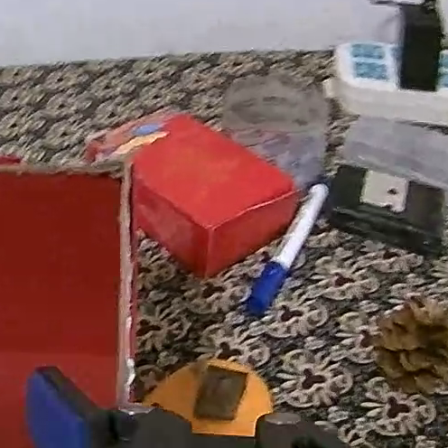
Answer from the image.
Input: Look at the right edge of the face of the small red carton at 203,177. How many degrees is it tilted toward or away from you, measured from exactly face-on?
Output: 3 deg away from me
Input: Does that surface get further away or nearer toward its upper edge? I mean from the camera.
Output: further away
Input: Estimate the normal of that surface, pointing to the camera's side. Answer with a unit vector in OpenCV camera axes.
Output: [0.06, -0.77, -0.63]
